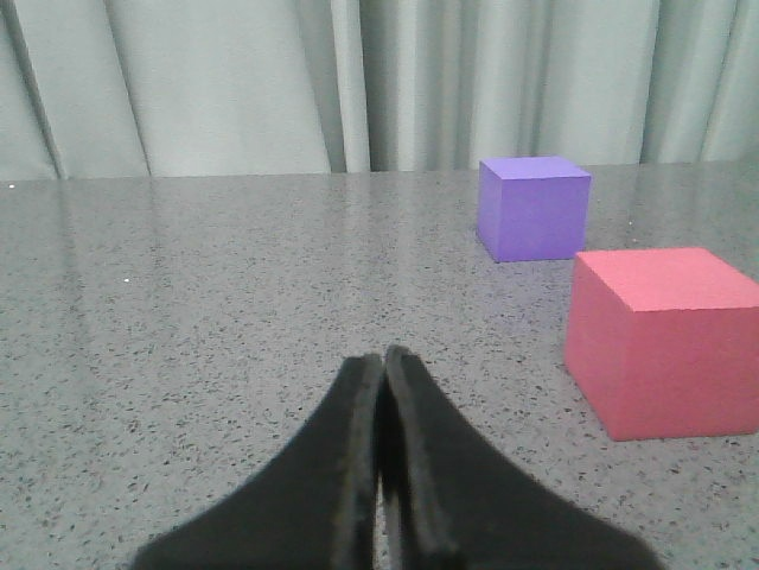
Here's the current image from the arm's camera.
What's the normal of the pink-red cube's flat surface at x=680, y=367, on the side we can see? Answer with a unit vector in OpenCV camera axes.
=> [0.04, 0.42, -0.91]
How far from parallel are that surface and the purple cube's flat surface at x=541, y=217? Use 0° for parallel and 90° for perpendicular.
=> 3 degrees
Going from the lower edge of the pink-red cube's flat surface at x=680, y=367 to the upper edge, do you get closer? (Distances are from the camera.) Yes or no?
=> yes
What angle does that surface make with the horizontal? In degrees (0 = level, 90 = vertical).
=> 90 degrees
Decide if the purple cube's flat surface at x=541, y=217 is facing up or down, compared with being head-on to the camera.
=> down
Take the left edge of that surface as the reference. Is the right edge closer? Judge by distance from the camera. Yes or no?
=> no
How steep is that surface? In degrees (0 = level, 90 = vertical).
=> 90 degrees
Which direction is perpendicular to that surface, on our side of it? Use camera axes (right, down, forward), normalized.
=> [0.08, 0.43, -0.90]
